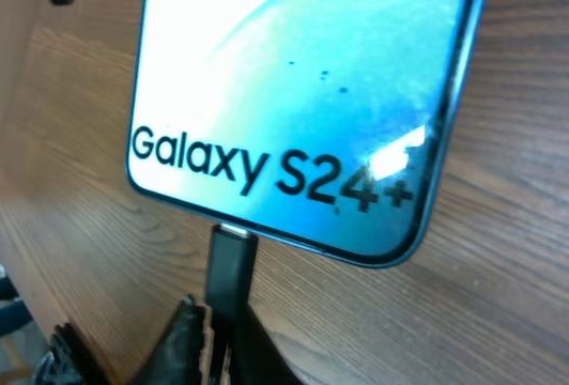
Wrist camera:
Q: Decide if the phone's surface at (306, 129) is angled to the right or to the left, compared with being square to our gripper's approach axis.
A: left
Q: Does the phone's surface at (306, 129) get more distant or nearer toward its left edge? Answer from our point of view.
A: more distant
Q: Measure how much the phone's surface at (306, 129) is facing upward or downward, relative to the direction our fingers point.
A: 20 deg up
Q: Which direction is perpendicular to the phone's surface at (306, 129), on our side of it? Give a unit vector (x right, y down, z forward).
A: [-0.42, 0.07, -0.91]
